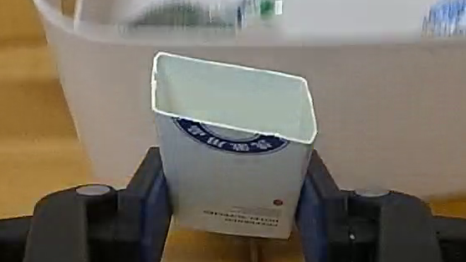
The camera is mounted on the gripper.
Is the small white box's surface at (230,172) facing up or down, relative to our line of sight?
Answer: down
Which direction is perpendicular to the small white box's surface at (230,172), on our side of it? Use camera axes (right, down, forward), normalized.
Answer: (-0.12, 0.71, -0.69)
